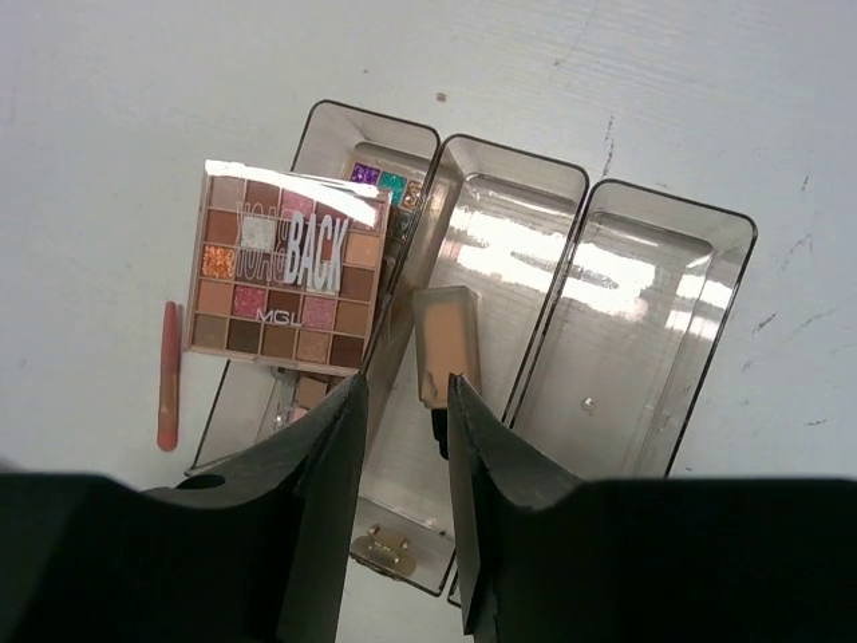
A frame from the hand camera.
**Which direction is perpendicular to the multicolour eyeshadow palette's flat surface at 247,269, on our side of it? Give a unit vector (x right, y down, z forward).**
x=0.05, y=0.08, z=-1.00

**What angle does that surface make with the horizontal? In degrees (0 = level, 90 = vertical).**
17 deg

